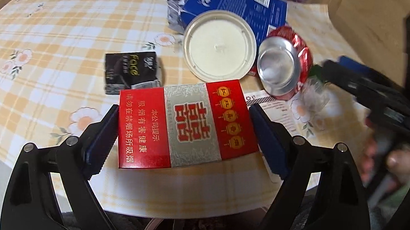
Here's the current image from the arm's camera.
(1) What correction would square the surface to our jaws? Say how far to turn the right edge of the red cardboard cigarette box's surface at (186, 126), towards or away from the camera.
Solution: 0 degrees
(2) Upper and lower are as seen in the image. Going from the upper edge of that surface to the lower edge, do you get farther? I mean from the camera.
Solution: no
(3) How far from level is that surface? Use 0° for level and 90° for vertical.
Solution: 11 degrees
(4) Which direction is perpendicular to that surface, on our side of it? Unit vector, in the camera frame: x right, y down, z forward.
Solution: (0.12, -0.34, -0.93)
